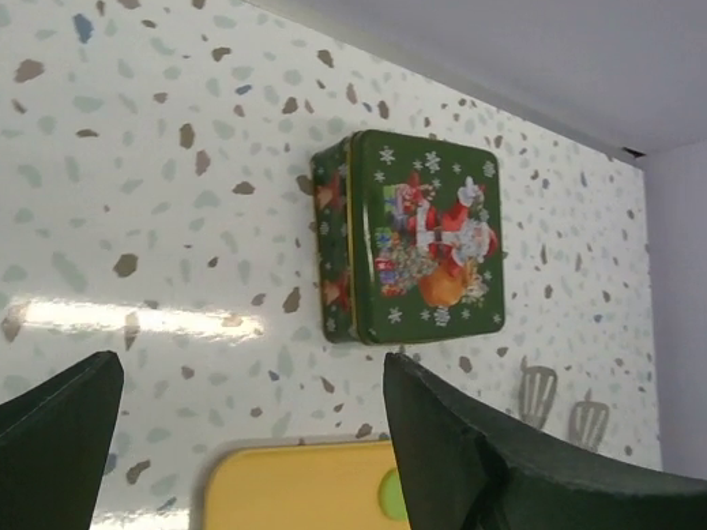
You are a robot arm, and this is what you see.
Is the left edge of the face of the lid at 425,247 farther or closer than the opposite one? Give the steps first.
Normal (right, down, forward): (0.64, -0.07, -0.77)
Result: closer
